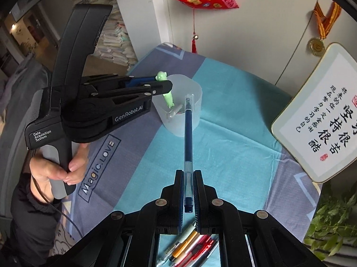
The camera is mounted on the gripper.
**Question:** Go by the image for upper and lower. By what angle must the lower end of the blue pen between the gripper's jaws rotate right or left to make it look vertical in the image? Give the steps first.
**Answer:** Ends: lower 189,212; upper 187,94
Result: turn it left by 1°

